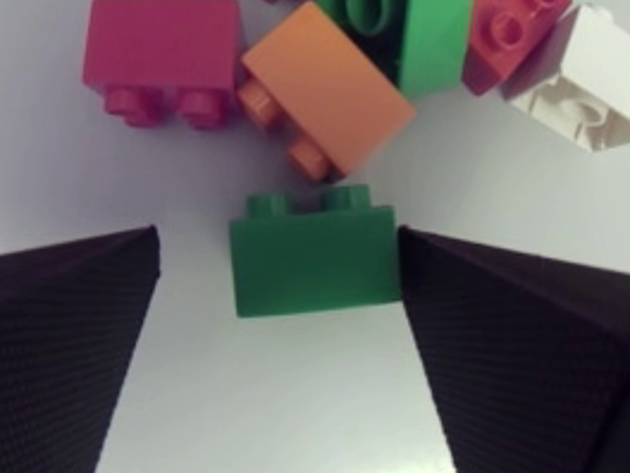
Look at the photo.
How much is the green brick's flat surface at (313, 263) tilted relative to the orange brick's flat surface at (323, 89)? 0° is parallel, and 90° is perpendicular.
3 degrees.
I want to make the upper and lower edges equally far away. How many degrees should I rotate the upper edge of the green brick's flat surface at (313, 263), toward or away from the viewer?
Turn it 8 degrees away from the viewer.
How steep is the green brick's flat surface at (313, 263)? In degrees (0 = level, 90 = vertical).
3 degrees.
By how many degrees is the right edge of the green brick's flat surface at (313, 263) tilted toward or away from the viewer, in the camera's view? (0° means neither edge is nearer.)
4 degrees away from the viewer.
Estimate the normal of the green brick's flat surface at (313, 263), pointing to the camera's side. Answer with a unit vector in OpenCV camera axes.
[0.07, 0.09, -0.99]
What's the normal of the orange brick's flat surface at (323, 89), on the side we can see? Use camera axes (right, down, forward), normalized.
[0.03, 0.08, -1.00]
